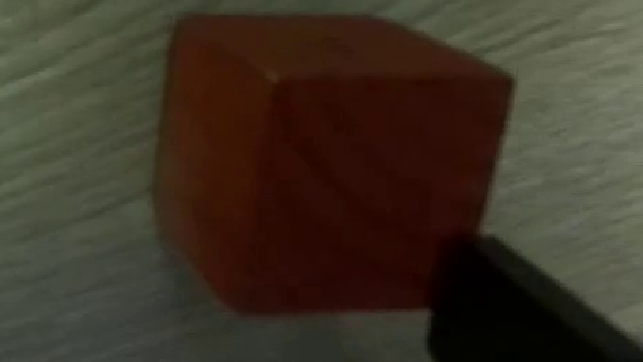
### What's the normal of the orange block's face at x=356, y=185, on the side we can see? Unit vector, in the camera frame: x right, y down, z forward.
x=0.41, y=0.32, z=-0.86

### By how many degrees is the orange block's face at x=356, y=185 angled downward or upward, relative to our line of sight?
Downward by 21°.

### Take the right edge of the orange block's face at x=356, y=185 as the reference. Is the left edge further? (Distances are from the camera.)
No.

